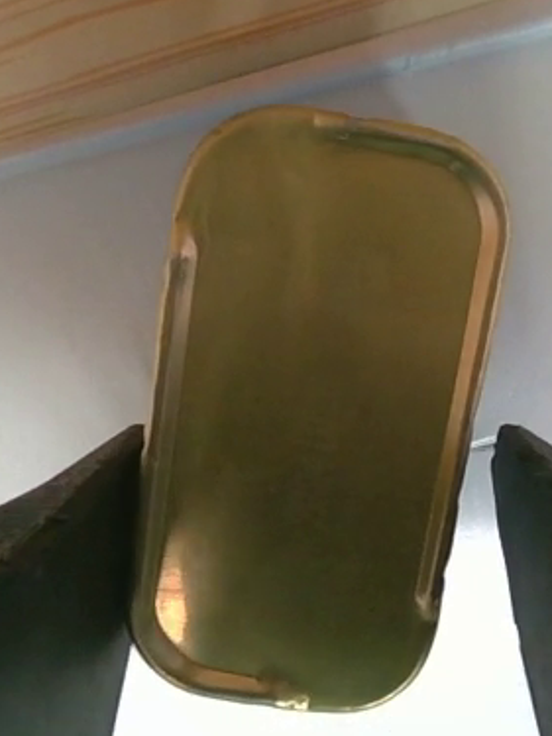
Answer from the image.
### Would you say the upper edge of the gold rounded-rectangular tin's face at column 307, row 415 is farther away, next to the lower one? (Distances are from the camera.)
no

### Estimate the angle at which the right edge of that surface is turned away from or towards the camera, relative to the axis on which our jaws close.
towards the camera by 1 deg

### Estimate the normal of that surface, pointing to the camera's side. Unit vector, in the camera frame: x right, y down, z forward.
(-0.08, 0.14, -0.99)

